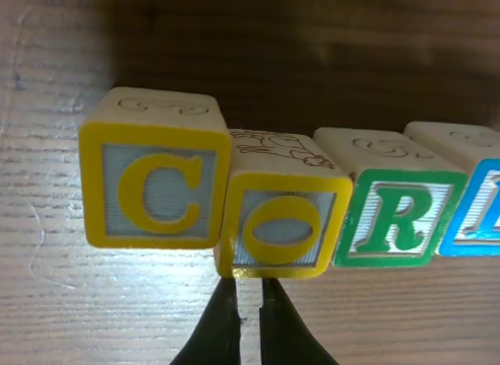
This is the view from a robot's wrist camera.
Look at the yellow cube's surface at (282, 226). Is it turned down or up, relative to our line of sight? Down
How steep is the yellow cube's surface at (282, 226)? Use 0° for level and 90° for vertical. 3°
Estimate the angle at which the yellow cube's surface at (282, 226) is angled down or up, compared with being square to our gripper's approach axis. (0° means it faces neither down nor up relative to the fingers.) 0°
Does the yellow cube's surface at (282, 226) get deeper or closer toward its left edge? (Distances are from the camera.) Closer
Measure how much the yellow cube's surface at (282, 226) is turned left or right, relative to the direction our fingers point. Right by 7°
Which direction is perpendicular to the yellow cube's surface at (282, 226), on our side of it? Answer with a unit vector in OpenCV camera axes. x=0.14, y=0.42, z=-0.90
